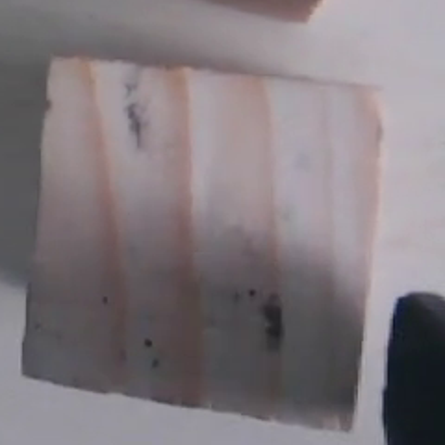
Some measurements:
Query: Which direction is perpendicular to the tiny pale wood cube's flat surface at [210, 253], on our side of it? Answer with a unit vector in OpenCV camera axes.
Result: (-0.03, 0.13, -0.99)
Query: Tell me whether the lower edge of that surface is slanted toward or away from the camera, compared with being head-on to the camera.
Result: Away from the camera.
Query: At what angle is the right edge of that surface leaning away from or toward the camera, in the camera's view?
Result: Toward the camera by 3 degrees.
